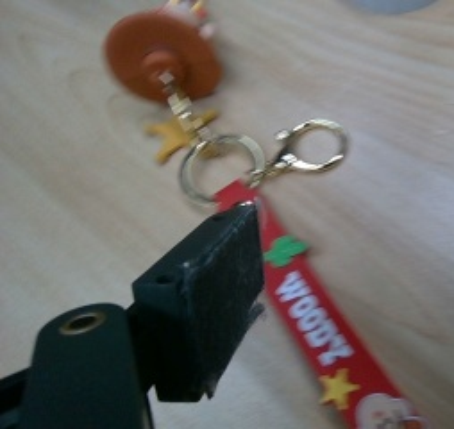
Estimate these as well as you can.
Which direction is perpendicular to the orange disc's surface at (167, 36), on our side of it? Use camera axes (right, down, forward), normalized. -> (-0.02, 0.81, -0.59)
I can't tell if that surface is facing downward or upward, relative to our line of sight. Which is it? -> Downward
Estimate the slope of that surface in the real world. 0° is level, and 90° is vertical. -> 80 degrees
